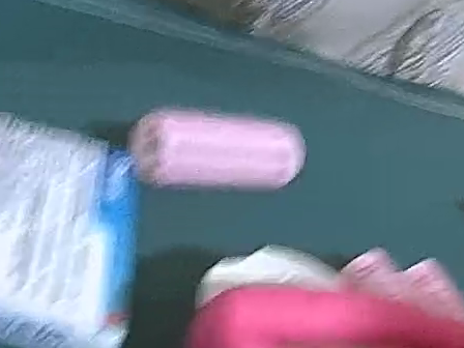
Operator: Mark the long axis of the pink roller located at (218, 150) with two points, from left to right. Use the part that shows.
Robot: (131, 147) and (304, 157)
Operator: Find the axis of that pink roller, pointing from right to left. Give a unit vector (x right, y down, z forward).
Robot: x=-0.79, y=-0.02, z=-0.61
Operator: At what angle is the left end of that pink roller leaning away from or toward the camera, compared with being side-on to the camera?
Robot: Toward by 37°
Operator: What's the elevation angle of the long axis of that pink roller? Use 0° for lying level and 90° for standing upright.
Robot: 1°
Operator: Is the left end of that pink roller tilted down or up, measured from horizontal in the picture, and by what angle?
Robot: Up by 3°
